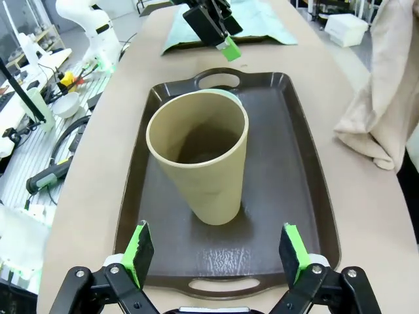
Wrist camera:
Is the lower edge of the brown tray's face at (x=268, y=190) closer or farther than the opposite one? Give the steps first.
Normal (right, down, forward): (-0.14, -0.58, -0.80)
Result: Closer.
